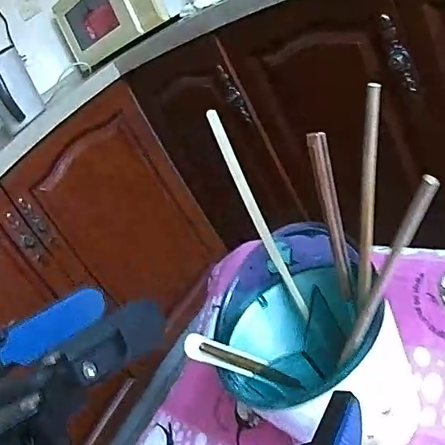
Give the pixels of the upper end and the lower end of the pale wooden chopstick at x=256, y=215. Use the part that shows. x=209, y=109 and x=307, y=320
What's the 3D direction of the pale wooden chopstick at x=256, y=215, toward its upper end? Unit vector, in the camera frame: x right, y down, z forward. [-0.45, -0.88, -0.14]
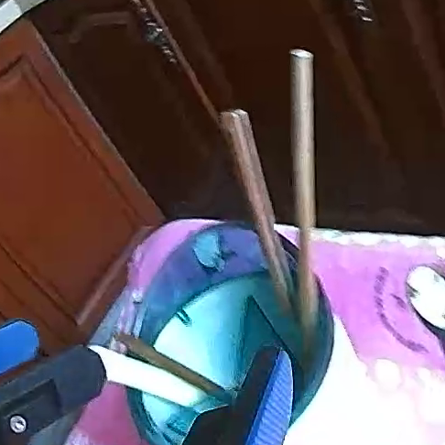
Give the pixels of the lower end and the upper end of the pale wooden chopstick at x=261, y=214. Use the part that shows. x=292, y=320 and x=234, y=108
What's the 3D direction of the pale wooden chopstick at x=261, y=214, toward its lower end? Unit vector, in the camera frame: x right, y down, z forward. [0.28, 0.89, 0.37]
